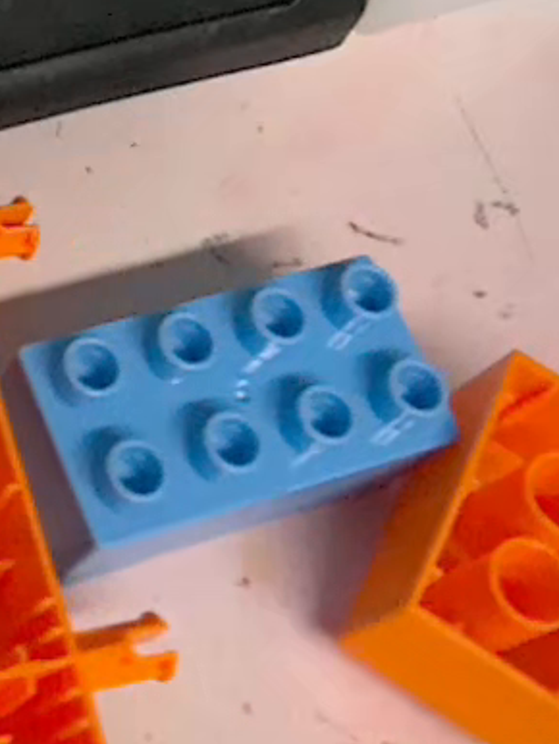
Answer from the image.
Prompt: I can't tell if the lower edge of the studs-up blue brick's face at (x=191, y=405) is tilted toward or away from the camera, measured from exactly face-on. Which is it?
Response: Toward the camera.

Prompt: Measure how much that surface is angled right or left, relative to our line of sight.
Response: 26° right.

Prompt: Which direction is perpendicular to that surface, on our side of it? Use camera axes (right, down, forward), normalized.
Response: x=0.45, y=-0.43, z=-0.78

